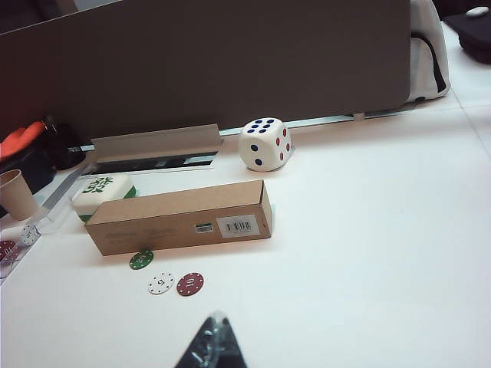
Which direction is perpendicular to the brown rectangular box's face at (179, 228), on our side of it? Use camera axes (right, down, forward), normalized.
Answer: (-0.12, 0.54, -0.84)
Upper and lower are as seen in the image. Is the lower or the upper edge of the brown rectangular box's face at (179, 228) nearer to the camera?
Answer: the upper edge
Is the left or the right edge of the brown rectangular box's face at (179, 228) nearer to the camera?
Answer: the right edge
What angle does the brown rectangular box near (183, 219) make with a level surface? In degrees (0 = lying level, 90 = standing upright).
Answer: 1 degree
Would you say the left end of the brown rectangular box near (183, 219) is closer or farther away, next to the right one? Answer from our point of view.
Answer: farther away
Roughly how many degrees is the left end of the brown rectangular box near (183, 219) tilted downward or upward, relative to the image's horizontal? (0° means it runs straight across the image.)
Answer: downward by 7 degrees
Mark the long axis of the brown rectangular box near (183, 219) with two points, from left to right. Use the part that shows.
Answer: (86, 232) and (271, 208)
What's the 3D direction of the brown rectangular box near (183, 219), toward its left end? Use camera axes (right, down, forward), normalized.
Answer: (-0.97, 0.14, 0.21)
